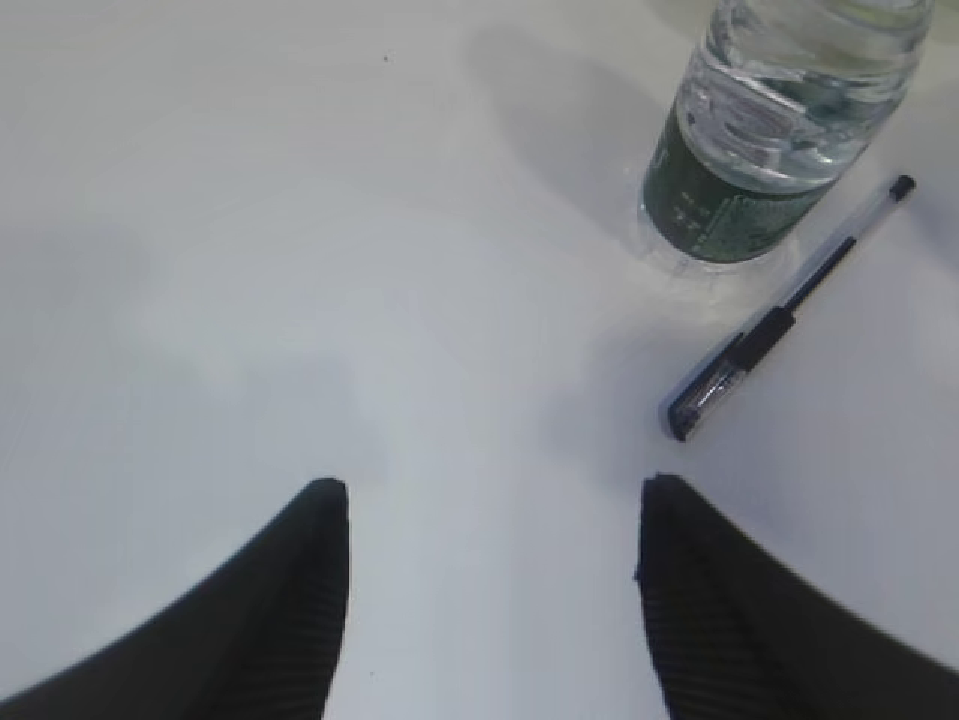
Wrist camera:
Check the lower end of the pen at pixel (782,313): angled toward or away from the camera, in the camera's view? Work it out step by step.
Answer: Ends: lower (670,432); upper (909,177)
Axis, upper to lower (right, down, forward): [-0.71, 0.67, -0.21]
Result: toward
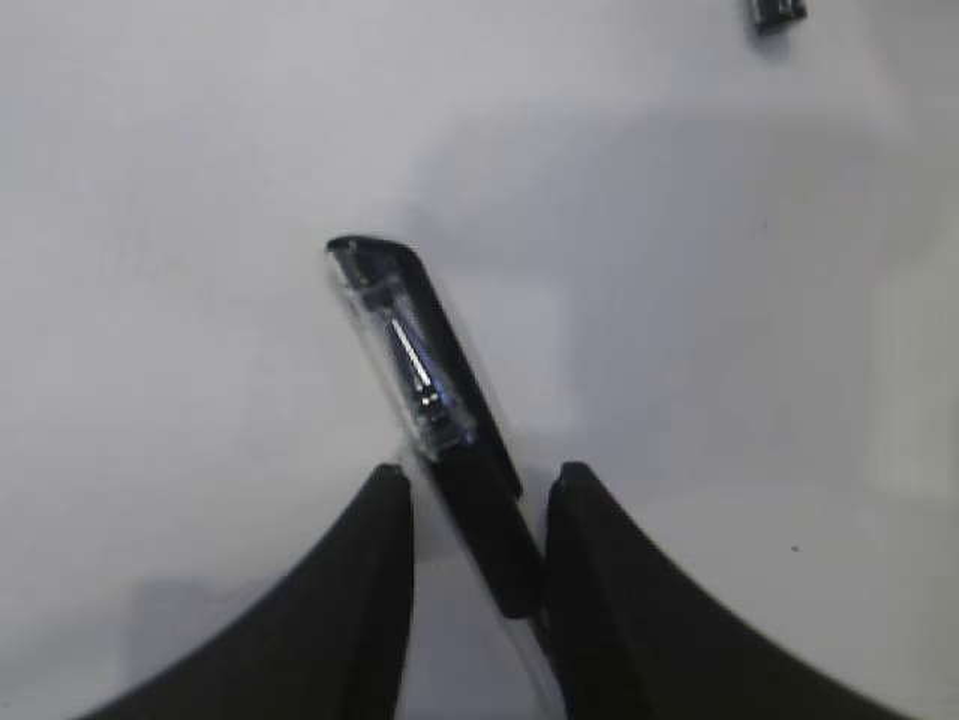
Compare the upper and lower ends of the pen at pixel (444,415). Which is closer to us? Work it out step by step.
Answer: Ends: upper (356,228); lower (536,613)
Axis, lower to upper (right, down, forward): [-0.42, -0.90, -0.13]
Result: upper
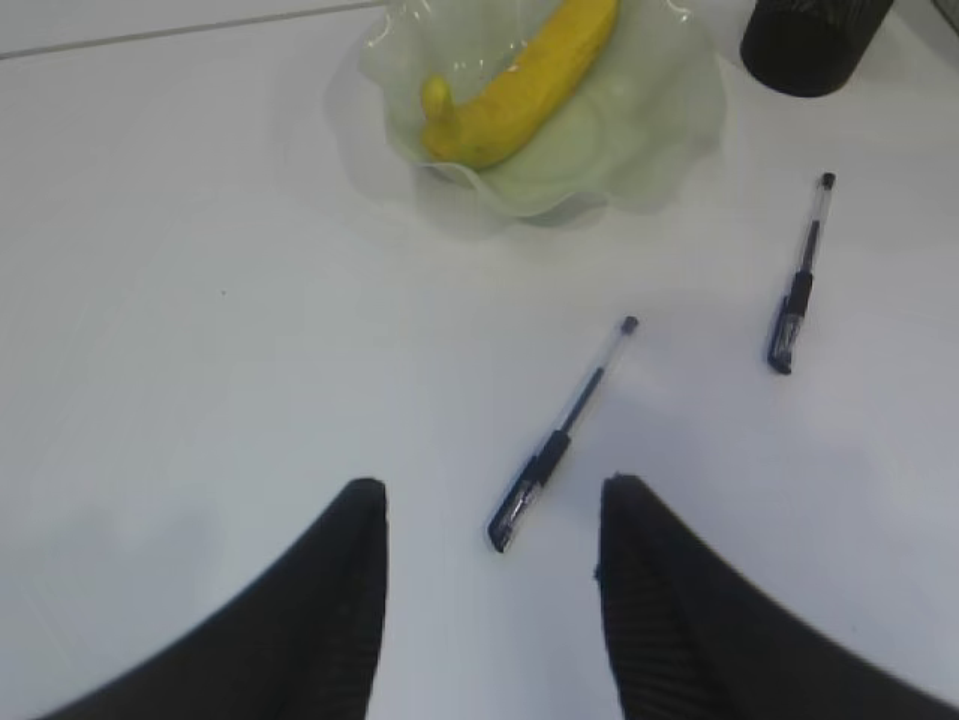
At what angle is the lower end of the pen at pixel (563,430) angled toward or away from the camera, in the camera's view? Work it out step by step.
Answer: Ends: lower (491,546); upper (634,317)
Axis, upper to lower (right, down, forward): [-0.53, 0.71, -0.46]
Result: 27 degrees toward
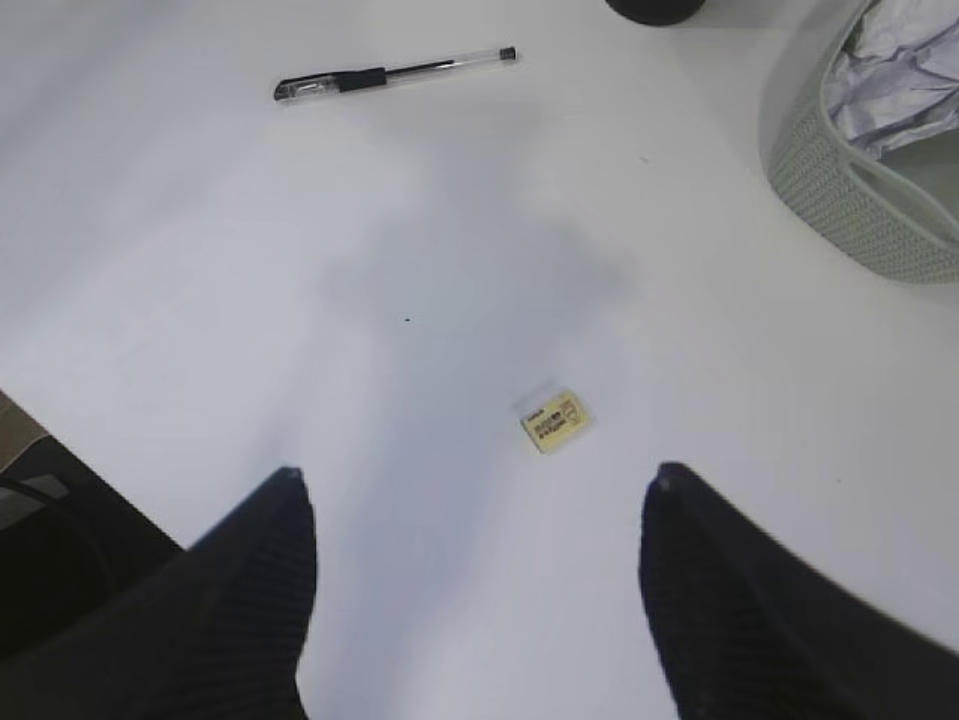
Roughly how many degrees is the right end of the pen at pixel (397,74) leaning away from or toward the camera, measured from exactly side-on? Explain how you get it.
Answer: Ends: right (517,54); left (273,93)
Axis, left to right (right, down, forward): [0.96, -0.23, 0.16]
Result: 8 degrees away
